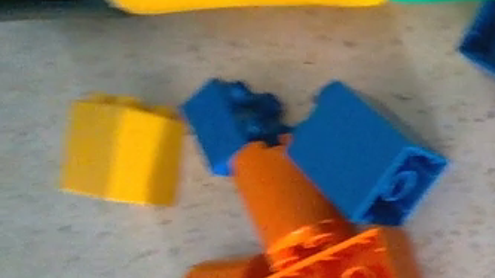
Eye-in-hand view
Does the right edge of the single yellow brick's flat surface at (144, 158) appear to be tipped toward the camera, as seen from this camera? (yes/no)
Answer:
No
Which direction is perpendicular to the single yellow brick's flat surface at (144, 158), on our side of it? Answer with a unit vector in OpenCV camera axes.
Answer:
[0.71, 0.08, -0.70]
